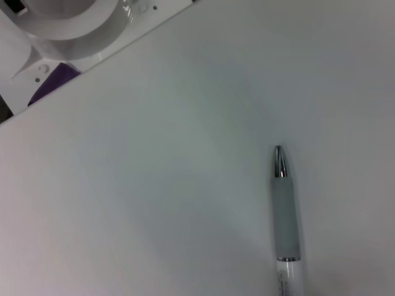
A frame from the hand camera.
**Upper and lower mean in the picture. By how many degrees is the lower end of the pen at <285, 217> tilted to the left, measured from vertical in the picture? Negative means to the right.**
-5

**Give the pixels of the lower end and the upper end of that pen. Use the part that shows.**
<291, 295> and <278, 145>

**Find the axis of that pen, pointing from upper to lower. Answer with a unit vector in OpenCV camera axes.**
x=0.04, y=0.98, z=-0.19

